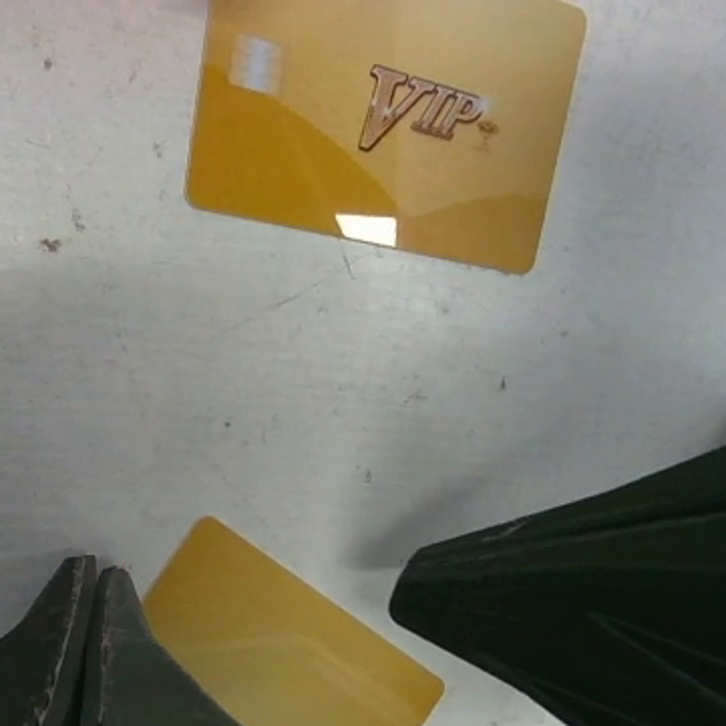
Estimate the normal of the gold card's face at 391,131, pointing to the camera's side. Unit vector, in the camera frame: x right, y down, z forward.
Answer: (0.60, 0.09, -0.80)
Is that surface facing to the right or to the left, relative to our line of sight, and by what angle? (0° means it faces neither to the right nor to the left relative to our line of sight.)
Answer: 38° to the right
